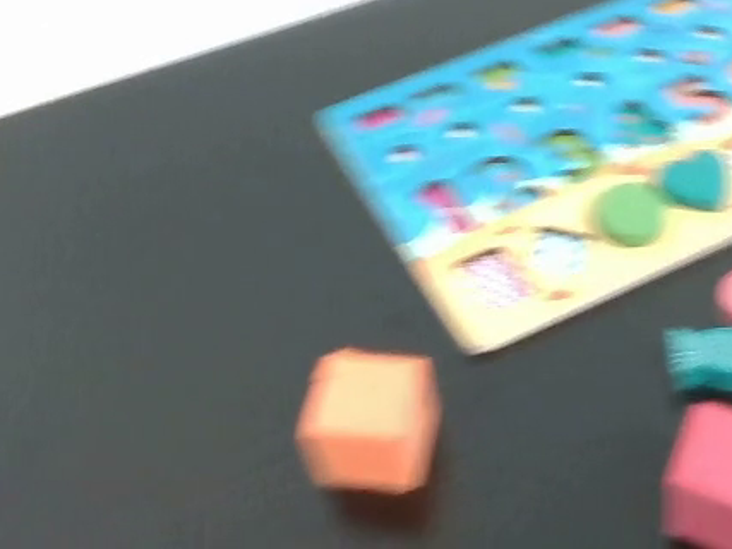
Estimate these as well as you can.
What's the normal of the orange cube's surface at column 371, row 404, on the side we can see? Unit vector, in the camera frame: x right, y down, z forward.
[-0.14, -0.68, -0.72]
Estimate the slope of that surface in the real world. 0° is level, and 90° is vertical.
1°.
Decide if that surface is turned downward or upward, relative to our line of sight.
Up.
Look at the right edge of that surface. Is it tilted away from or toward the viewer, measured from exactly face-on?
Toward.
